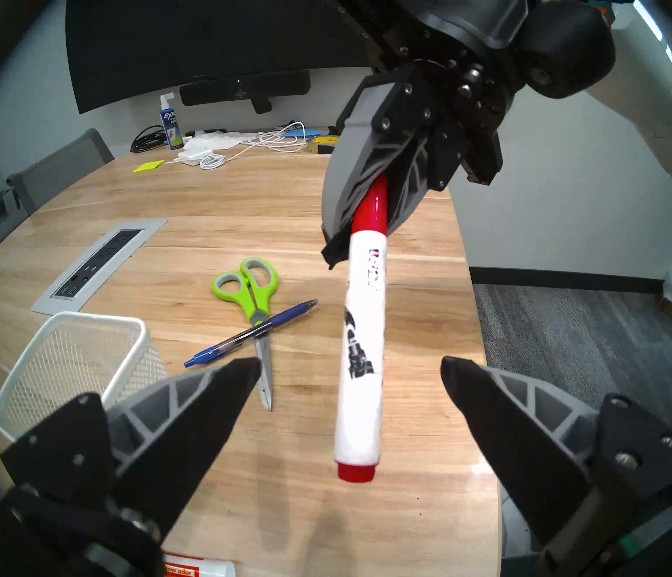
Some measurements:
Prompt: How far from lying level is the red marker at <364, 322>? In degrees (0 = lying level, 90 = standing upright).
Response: 29 deg

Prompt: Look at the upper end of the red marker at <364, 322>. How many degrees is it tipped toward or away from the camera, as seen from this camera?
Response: away by 16 deg

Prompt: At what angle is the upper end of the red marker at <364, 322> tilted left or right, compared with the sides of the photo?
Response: right by 3 deg

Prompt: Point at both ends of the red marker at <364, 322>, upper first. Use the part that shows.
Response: <371, 173> and <355, 482>

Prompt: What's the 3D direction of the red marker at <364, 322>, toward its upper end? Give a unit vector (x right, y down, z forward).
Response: (0.08, -0.94, 0.32)

